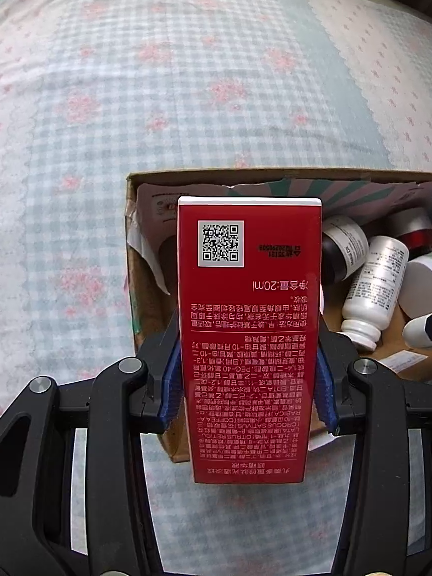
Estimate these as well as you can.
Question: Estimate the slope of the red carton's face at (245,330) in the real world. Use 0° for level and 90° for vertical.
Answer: 21 degrees.

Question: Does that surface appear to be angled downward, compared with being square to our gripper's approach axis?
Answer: No.

